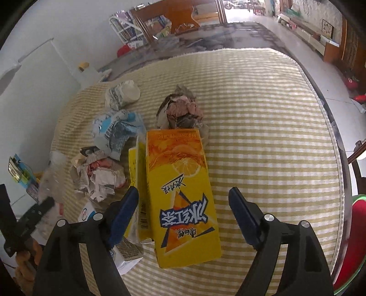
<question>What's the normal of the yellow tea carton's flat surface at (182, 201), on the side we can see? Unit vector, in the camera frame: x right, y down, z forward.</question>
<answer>(0.05, -0.47, -0.88)</answer>
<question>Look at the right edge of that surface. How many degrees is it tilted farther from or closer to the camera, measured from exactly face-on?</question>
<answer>Farther from the camera by 3 degrees.</answer>
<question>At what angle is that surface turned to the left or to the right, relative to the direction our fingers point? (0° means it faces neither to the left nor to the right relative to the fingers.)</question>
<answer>To the right by 3 degrees.</answer>
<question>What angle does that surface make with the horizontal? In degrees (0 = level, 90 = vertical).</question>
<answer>23 degrees.</answer>
